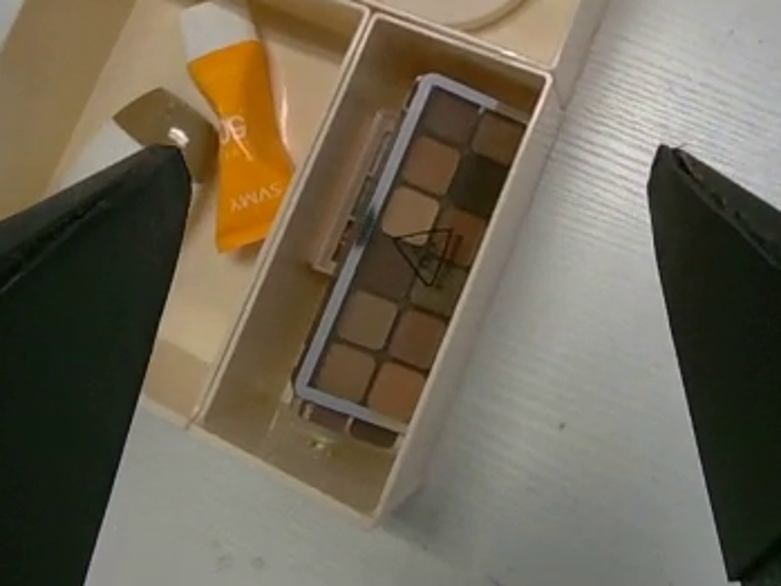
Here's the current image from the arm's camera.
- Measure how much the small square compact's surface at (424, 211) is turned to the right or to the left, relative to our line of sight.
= Right by 8 deg.
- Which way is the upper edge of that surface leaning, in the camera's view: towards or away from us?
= Towards.
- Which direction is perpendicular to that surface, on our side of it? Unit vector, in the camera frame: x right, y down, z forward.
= x=0.10, y=0.24, z=-0.97
